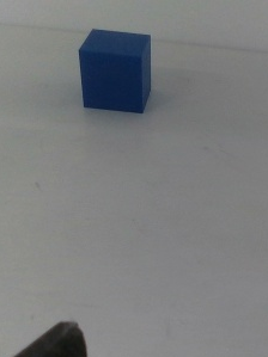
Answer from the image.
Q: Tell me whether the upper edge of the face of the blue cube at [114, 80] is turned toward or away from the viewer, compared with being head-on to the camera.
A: Toward.
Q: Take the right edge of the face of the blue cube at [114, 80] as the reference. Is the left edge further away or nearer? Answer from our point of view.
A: Further away.
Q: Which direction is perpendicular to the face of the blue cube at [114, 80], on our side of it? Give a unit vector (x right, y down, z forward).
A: (-0.12, 0.64, -0.76)
